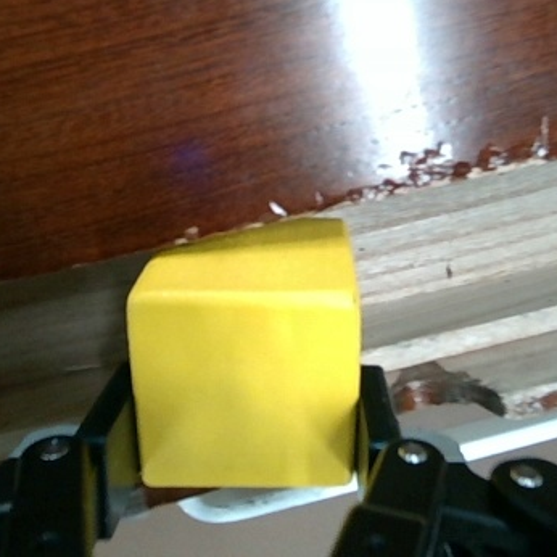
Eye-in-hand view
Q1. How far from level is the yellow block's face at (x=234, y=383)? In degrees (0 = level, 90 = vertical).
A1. 12°

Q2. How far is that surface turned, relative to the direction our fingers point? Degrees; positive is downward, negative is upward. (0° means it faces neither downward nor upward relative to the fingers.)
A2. 7

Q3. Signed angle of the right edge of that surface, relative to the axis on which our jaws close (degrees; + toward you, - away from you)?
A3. 1

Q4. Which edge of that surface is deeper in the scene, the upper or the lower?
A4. lower

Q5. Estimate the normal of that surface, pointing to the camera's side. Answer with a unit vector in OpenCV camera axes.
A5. [-0.03, 0.39, -0.92]

